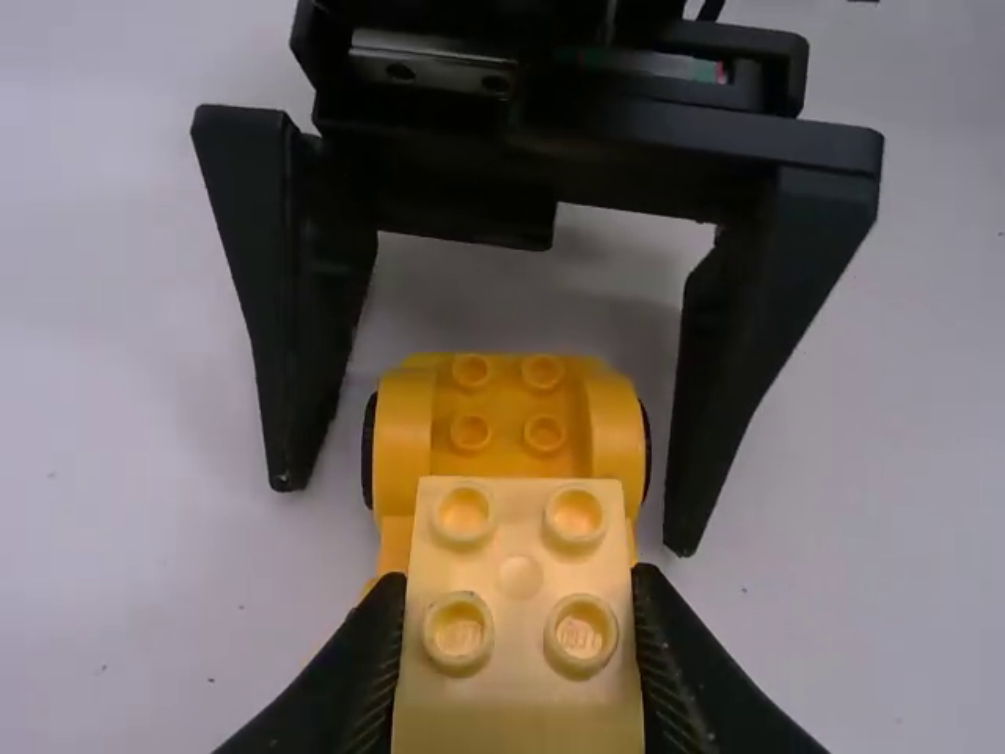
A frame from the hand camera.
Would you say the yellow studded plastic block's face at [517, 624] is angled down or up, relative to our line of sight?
Up.

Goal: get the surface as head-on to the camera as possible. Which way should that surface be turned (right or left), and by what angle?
Turn it 2 degrees left.

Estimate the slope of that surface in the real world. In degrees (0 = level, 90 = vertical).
4 degrees.

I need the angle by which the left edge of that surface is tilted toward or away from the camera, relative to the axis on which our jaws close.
2 degrees toward the camera.

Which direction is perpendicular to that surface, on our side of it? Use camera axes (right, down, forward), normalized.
x=0.01, y=-0.58, z=-0.81

